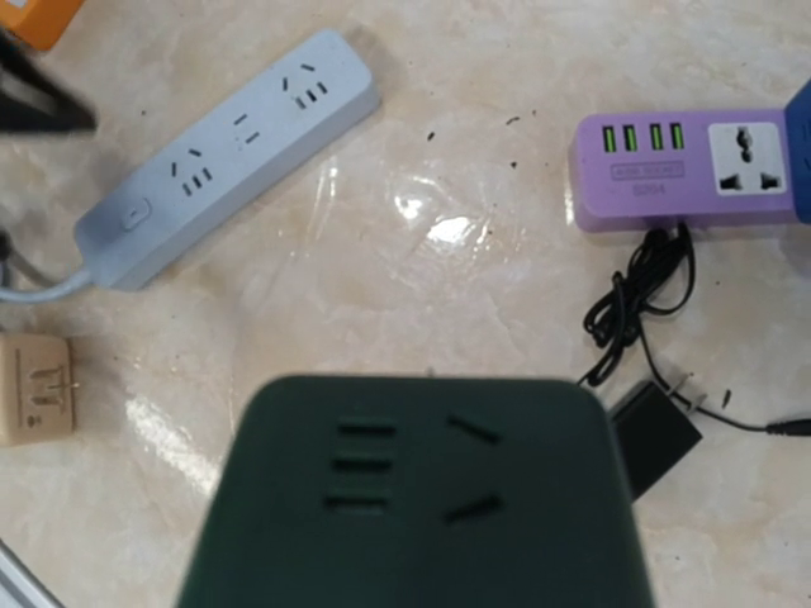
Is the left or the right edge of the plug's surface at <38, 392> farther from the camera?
right

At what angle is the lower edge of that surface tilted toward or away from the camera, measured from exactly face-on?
toward by 5°

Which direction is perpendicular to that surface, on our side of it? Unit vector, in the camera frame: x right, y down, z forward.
(0.98, -0.12, -0.14)

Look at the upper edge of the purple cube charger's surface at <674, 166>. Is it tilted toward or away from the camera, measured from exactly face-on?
away

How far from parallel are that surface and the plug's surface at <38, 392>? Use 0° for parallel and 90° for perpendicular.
89°

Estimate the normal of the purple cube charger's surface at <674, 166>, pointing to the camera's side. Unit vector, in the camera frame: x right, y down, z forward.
(-0.14, -0.10, -0.98)

